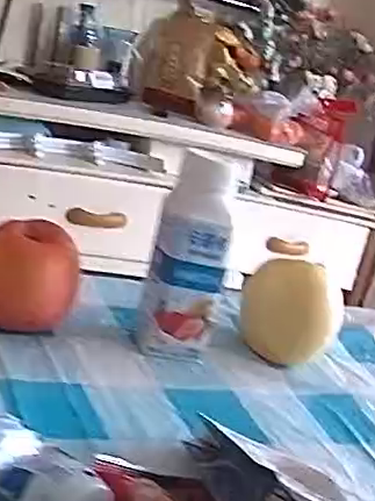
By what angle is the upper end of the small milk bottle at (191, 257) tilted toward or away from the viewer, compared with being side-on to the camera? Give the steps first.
Ends: upper (211, 155); lower (166, 357)
Axis, lower to upper (right, down, forward): (0.23, -0.95, -0.19)
Result: 11 degrees toward
